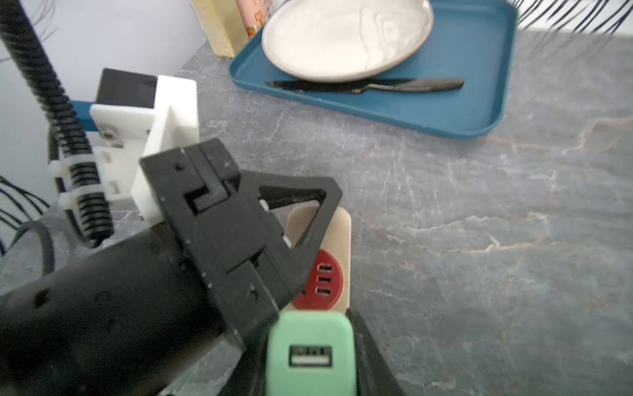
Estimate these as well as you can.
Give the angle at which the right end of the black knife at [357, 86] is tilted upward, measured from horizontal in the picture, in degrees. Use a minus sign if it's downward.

1

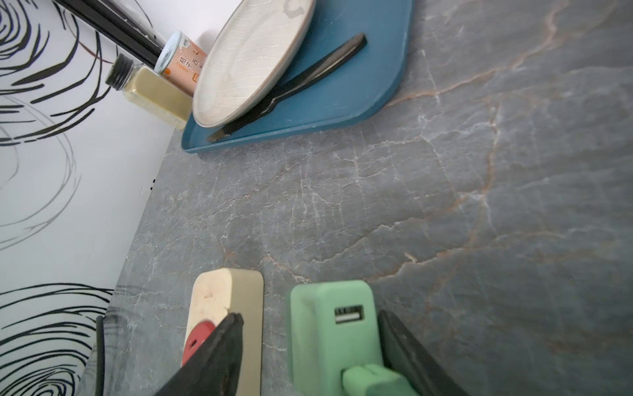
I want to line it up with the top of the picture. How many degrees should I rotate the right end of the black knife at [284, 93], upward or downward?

turn it downward by 33 deg

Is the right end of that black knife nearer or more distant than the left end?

nearer

